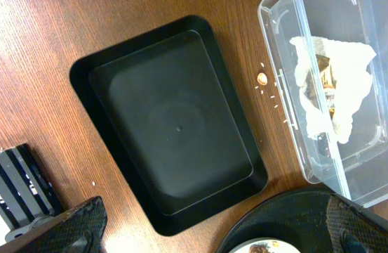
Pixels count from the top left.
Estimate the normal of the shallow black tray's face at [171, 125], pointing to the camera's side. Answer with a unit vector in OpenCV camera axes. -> x=0.11, y=0.17, z=-0.98
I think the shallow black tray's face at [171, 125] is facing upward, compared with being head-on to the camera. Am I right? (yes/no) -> no
